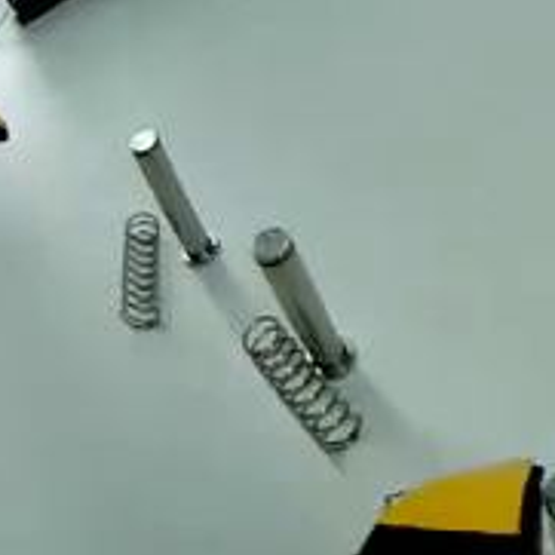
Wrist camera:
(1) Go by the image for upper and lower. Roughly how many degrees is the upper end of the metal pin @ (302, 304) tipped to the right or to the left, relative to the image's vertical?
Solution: Left by 29°
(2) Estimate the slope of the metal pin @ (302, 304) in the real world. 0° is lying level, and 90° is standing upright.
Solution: 89°
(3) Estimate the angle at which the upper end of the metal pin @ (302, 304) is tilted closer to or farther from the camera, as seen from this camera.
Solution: Closer by 49°
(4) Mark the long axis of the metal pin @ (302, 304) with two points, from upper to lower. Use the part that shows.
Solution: (263, 230) and (343, 376)
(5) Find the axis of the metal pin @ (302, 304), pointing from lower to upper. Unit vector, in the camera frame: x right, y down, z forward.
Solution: x=-0.34, y=-0.62, z=-0.70
